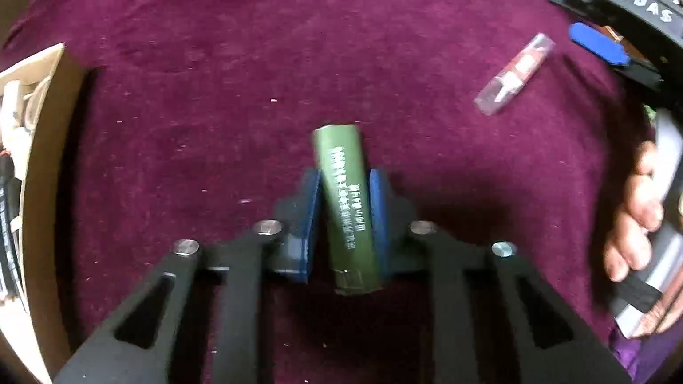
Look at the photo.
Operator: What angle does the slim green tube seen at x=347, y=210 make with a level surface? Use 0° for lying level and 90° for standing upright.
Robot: 1 degree.
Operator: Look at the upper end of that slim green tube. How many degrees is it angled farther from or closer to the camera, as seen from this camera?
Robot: 10 degrees farther from the camera.
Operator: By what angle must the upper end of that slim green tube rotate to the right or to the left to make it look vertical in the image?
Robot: Turn it 7 degrees to the right.
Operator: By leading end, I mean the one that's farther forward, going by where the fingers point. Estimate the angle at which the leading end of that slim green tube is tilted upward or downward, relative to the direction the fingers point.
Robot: 44 degrees upward.
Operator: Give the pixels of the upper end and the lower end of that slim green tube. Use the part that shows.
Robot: x=336, y=123 and x=358, y=295
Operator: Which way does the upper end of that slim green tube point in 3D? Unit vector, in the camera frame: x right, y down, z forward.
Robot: [-0.12, -0.97, 0.22]
